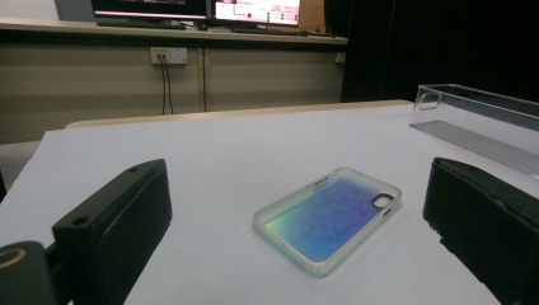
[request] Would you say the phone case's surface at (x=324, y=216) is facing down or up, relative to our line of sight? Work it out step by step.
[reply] Normal (right, down, forward): (0.08, -0.88, -0.46)
Result: Up
